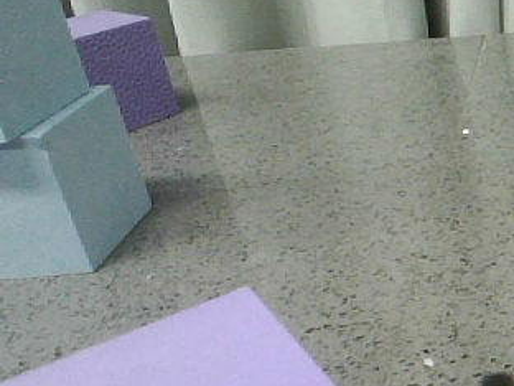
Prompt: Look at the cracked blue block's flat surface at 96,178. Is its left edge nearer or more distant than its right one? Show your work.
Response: Normal (right, down, forward): [0.93, -0.10, -0.36]
Result: Nearer.

